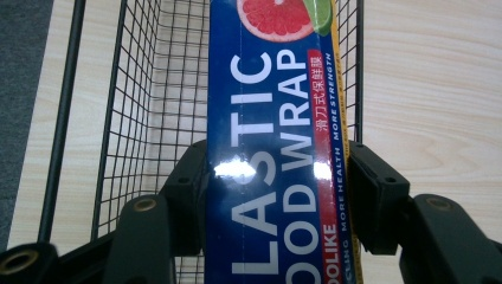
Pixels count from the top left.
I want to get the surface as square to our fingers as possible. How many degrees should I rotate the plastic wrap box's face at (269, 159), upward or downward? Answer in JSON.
{"turn": "down", "degrees": 29}
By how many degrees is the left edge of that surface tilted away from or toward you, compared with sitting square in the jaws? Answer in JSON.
{"direction": "away", "degrees": 3}
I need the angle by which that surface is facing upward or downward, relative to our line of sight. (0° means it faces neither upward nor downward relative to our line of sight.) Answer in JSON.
{"direction": "up", "degrees": 8}
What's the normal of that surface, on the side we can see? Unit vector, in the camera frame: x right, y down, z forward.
(-0.05, -0.20, -0.98)
